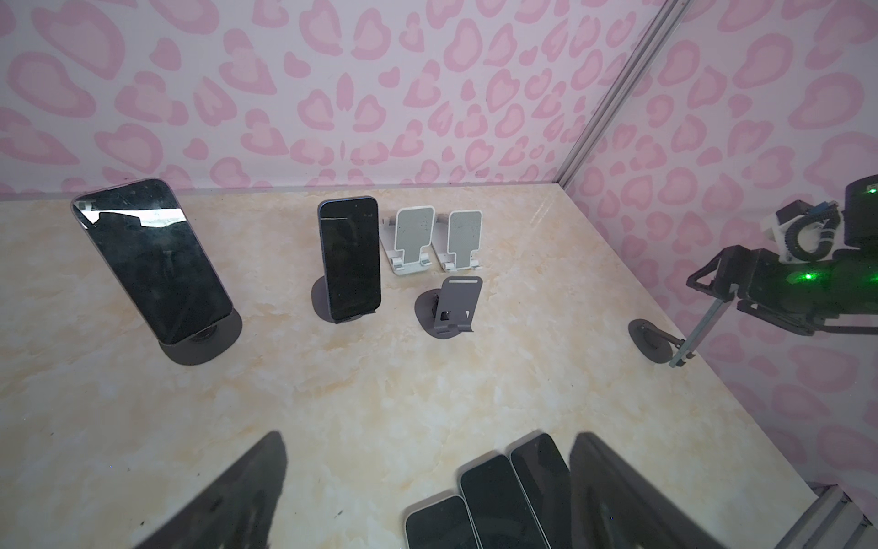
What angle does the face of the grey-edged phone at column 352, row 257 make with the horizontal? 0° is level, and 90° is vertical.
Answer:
63°
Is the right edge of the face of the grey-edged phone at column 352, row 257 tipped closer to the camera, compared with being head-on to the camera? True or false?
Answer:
False
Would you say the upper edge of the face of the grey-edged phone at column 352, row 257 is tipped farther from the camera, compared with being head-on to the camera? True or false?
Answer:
False
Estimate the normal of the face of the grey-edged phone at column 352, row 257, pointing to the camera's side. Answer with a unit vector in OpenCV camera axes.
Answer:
x=0.56, y=0.39, z=-0.73
